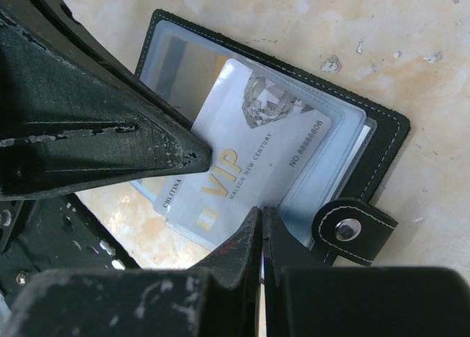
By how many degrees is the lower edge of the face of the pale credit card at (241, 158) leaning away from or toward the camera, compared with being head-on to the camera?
10° away

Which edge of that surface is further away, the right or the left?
left

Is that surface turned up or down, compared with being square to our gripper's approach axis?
up

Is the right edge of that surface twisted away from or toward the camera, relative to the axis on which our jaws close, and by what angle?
13° toward

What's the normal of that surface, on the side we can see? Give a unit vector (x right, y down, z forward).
(-0.33, 0.20, -0.92)

